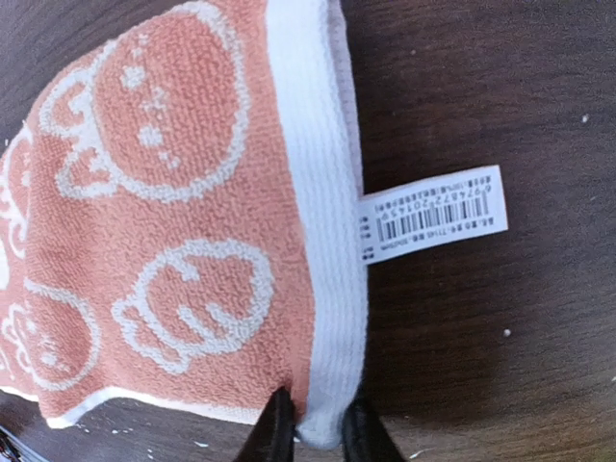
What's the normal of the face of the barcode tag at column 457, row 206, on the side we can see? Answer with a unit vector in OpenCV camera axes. (-0.19, 0.28, -0.94)
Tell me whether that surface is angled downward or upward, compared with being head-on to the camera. down
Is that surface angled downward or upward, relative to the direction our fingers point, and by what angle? 8° up
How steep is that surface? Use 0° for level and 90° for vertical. 1°
